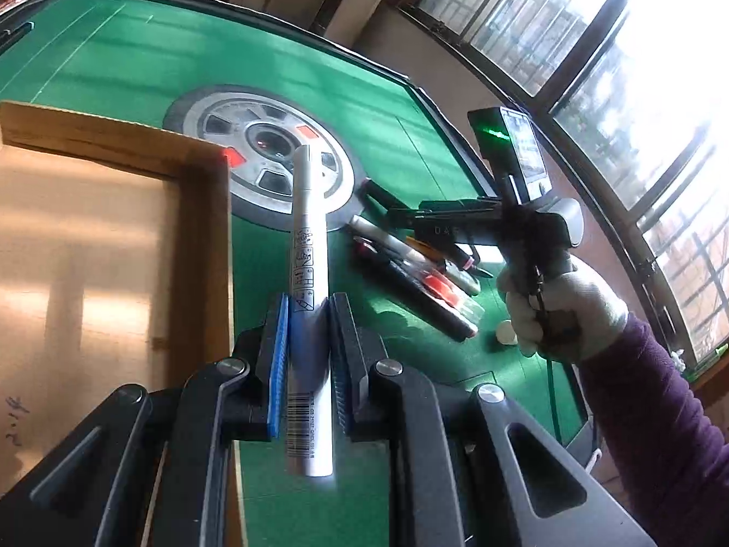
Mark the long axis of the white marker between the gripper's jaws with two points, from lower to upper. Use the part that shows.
x=308, y=476 and x=310, y=144
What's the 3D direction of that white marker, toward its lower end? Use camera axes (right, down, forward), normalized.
x=0.07, y=0.94, z=-0.35
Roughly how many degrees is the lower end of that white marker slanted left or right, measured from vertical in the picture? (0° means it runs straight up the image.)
0 degrees
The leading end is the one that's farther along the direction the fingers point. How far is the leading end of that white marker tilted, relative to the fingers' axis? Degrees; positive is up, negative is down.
44
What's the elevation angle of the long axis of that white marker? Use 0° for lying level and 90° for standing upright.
13 degrees
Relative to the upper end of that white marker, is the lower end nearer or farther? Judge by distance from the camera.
nearer
